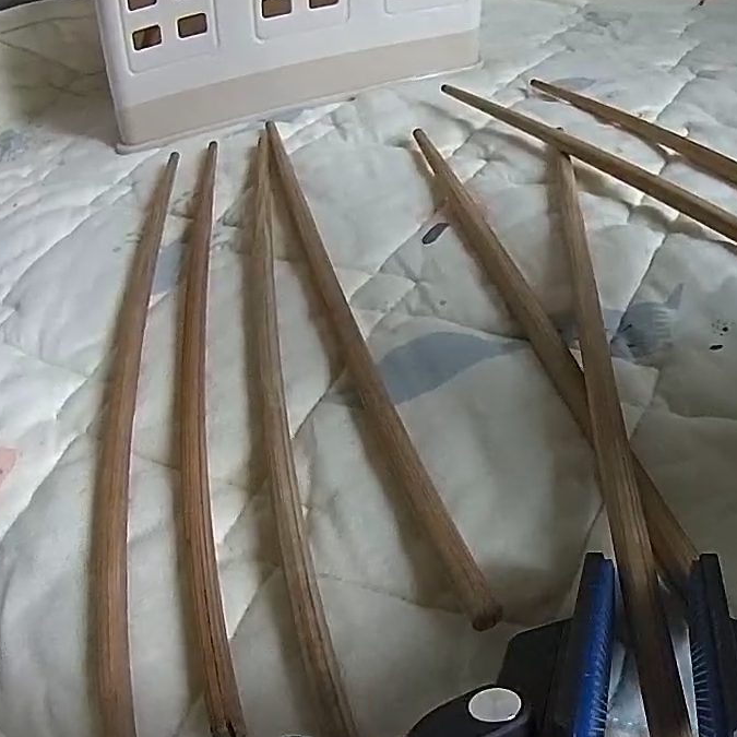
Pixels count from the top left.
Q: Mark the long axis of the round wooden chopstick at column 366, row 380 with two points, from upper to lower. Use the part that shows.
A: column 269, row 123 and column 491, row 626
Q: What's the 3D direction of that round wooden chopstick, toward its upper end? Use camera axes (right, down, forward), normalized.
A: x=-0.30, y=-0.65, z=0.70
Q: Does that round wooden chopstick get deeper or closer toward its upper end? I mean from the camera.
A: deeper
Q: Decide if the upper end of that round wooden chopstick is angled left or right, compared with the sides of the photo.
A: left
